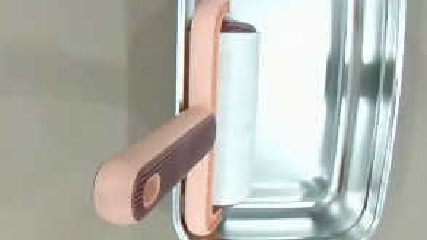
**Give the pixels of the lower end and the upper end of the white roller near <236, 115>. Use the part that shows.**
<231, 206> and <239, 23>

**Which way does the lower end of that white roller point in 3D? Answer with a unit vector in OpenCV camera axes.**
[-0.04, 0.98, 0.19]

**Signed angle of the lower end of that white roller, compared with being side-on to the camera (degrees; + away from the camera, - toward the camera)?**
11

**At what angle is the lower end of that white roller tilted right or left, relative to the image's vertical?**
2° left

